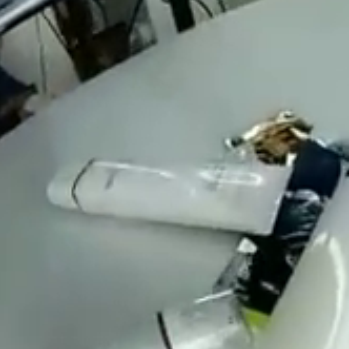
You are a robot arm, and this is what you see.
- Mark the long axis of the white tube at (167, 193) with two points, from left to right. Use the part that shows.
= (49, 185) and (287, 201)
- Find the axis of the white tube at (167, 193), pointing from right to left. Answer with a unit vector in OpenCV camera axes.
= x=-0.91, y=-0.05, z=0.41
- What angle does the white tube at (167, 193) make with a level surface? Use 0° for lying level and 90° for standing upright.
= 6 deg
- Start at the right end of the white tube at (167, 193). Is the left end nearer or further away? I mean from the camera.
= further away
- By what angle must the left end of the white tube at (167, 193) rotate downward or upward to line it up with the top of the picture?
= turn it down by 4 deg
